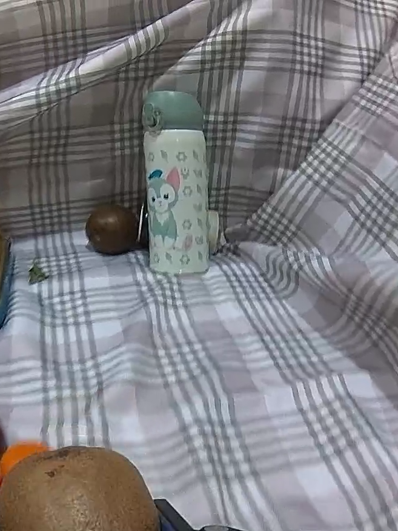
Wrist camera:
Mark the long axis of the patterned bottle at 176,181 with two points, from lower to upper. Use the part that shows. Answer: 182,273 and 168,90
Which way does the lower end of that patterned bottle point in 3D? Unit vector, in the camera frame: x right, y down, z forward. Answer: (0.01, 0.98, 0.22)
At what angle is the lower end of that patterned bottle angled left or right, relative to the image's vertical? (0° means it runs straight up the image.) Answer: 4 degrees right
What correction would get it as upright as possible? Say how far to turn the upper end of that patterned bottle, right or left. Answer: turn it 4 degrees right
